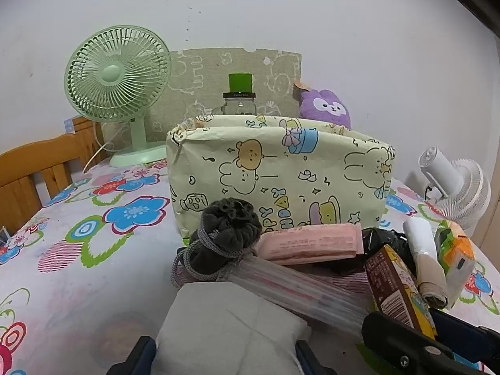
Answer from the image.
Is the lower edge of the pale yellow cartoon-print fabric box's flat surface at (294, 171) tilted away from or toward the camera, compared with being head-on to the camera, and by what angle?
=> 19 degrees away
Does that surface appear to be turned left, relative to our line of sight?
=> no
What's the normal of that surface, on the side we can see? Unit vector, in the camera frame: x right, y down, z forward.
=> [0.13, 0.37, -0.92]
